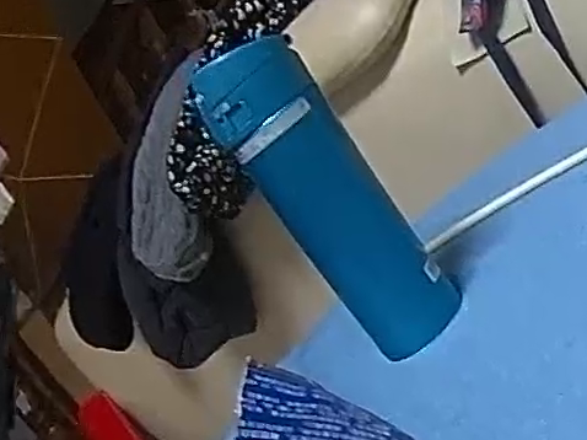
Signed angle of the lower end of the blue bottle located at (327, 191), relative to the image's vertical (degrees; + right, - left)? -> 35
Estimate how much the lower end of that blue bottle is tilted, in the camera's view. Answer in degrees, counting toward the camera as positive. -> -11
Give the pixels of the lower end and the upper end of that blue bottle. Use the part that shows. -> (435, 338) and (231, 41)
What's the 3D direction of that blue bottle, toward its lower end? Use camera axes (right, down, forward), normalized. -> [0.62, 0.76, 0.17]
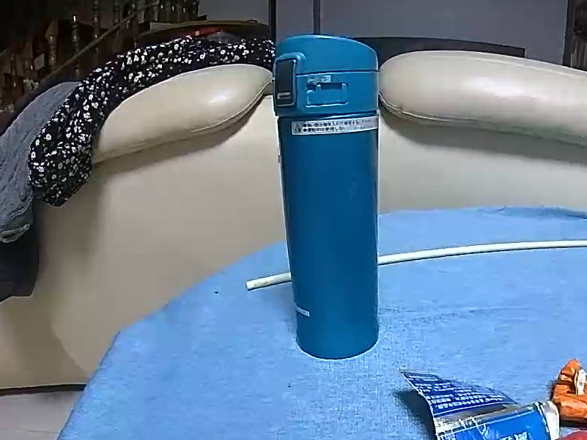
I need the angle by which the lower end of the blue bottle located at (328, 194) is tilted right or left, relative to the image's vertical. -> right by 3°
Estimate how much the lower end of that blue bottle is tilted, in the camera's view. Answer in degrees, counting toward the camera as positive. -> -19
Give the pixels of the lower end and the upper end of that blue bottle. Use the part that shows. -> (339, 358) and (324, 34)
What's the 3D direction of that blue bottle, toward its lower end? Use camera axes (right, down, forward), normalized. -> [0.11, 0.94, 0.33]
